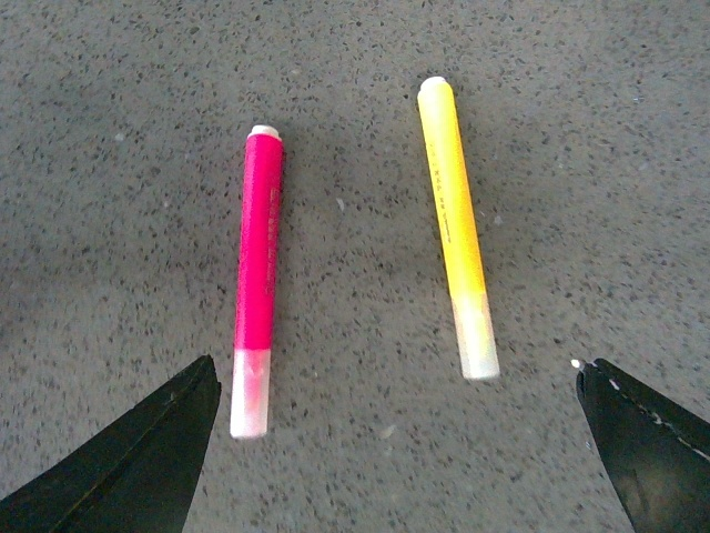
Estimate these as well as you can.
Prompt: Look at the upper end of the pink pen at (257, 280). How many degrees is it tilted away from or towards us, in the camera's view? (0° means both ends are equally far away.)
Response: Away from us by 4 degrees

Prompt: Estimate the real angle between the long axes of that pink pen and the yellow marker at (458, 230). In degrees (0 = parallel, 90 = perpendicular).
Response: 10 degrees

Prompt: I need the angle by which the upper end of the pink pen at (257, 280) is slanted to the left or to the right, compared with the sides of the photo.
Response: To the right by 3 degrees

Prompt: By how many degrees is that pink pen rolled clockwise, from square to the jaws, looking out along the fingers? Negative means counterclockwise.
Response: 1

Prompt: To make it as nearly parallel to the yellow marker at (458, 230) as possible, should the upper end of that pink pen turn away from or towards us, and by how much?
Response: Turn it away from us by 1 degree

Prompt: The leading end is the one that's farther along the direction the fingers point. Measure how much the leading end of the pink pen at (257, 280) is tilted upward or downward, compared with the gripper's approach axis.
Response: Upward by 55 degrees

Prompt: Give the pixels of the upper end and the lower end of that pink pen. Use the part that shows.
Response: (265, 125) and (249, 437)

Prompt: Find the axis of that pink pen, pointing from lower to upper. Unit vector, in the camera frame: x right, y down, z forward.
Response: x=0.03, y=-0.99, z=0.10

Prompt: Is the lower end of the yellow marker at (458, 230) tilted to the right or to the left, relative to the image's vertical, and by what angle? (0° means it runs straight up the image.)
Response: To the right by 9 degrees

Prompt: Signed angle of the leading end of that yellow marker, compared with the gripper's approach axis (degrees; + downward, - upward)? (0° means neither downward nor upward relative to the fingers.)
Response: -56

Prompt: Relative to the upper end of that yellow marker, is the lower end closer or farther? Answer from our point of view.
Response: Closer

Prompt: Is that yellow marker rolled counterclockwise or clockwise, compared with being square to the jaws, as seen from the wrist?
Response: Counterclockwise

